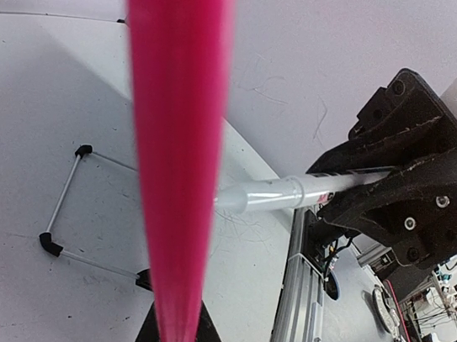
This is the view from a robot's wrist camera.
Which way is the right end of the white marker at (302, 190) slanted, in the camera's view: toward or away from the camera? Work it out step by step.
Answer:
Ends: right (389, 171); left (215, 206)
Axis, left to right (right, down, forward): (0.87, -0.10, 0.48)
Result: Away
